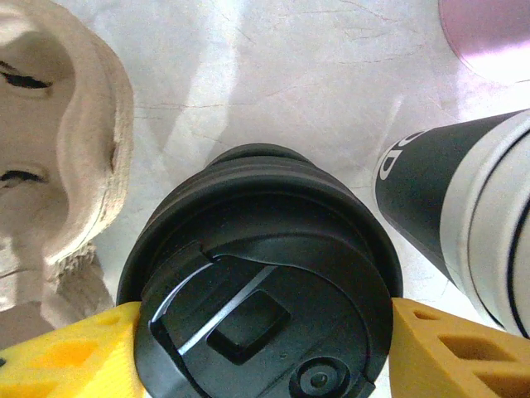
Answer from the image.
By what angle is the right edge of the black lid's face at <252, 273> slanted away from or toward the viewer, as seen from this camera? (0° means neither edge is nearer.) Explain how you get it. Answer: Normal (right, down, forward): x=0.09, y=0.22, z=-0.97
Result: 3° away from the viewer
